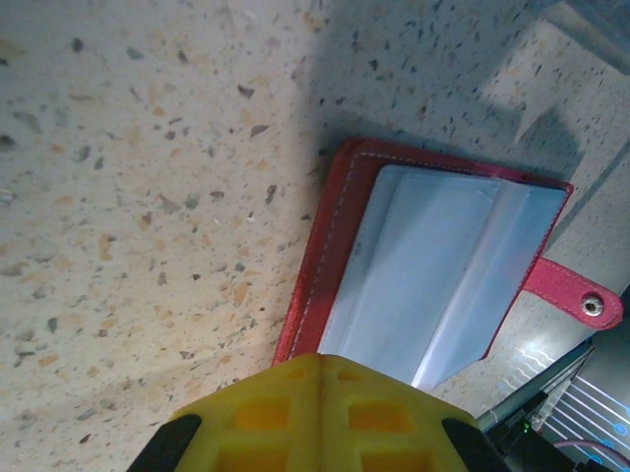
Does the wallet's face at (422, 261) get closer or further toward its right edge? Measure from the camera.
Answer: further
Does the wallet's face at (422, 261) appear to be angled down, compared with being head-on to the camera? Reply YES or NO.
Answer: YES
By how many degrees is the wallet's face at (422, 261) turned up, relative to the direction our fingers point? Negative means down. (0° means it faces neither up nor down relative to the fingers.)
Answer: -5
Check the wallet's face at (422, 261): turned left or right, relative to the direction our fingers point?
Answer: right
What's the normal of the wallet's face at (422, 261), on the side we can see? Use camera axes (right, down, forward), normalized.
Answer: x=0.59, y=0.43, z=-0.68
